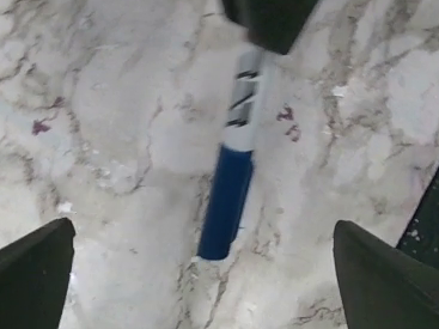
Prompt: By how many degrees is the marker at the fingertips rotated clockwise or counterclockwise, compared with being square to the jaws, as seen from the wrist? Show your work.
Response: Ends: upper (256, 48); lower (215, 261)
Axis, lower to upper (right, down, forward): (0.16, -0.89, -0.44)
Fingers: (0.01, -0.76, 0.65)
Result: clockwise by 10°

